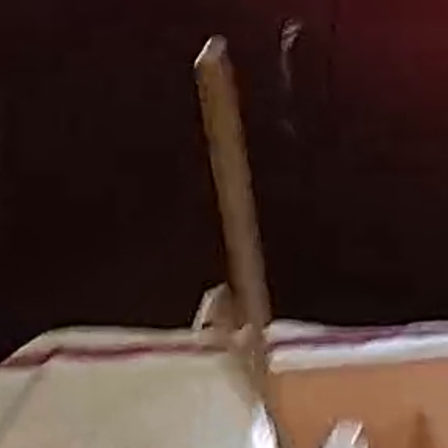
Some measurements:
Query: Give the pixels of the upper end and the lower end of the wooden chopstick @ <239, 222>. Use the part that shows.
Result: <211, 38> and <269, 406>
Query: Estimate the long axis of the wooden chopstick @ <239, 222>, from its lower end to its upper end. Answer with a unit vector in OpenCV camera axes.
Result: x=-0.15, y=-0.90, z=-0.42
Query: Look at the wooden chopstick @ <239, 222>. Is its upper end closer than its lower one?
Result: Yep
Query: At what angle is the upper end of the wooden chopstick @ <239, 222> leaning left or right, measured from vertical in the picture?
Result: Left by 9°
